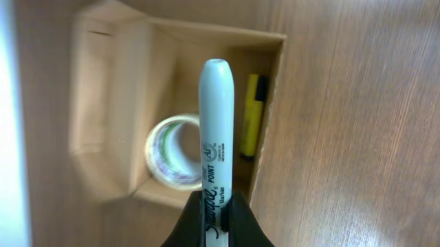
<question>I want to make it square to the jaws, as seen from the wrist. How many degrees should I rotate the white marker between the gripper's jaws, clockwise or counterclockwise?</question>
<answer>0°</answer>
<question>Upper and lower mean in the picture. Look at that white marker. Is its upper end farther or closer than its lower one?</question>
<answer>closer</answer>
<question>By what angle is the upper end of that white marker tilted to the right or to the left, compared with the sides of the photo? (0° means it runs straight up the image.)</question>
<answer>right by 1°</answer>
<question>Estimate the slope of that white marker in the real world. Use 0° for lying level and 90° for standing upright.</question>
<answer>4°</answer>
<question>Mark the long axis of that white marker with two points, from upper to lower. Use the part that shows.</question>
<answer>(x=217, y=59) and (x=215, y=246)</answer>
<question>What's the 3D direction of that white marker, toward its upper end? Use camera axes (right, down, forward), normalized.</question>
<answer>x=0.01, y=-0.97, z=-0.26</answer>
